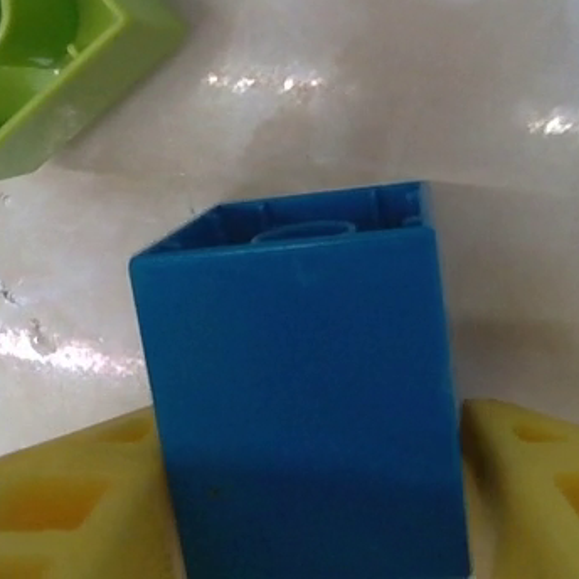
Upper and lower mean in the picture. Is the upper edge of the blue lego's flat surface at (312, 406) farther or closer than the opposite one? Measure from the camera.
closer
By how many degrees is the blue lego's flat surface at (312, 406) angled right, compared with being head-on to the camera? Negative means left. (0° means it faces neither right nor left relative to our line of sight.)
-8
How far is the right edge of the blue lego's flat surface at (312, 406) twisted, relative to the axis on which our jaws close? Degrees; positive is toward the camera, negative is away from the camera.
6
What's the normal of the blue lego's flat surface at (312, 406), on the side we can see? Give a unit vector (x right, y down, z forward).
[-0.15, 0.36, -0.92]
